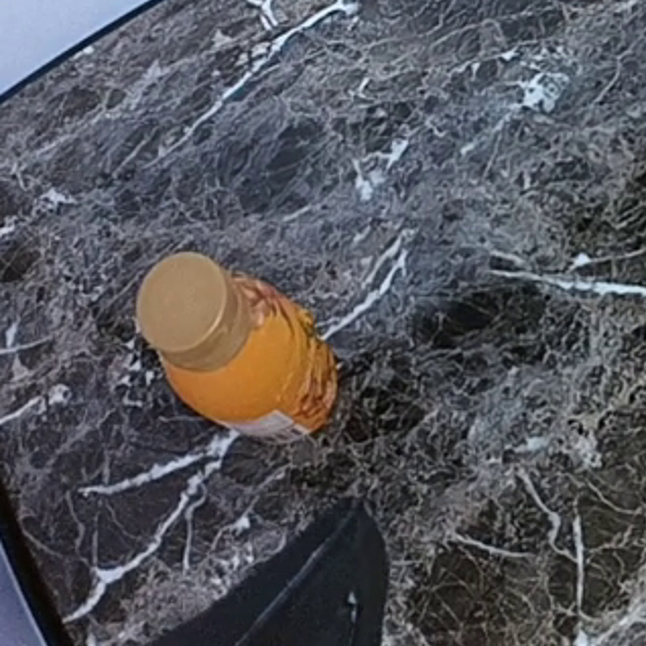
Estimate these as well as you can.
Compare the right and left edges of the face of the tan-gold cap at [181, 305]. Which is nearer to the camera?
The right edge
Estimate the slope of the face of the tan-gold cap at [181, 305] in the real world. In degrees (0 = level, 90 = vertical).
2°
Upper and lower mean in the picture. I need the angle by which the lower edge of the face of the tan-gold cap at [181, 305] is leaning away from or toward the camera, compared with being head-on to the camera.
Toward the camera by 21°
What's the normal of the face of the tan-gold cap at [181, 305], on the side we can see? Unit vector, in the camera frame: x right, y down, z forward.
(-0.26, -0.30, -0.92)
